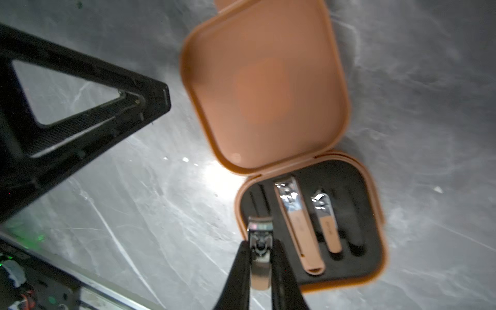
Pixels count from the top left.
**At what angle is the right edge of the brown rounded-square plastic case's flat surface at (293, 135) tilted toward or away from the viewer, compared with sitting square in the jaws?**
Toward the viewer by 9°

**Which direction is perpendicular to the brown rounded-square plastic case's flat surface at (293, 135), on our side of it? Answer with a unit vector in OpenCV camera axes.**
(-0.18, 0.21, -0.96)

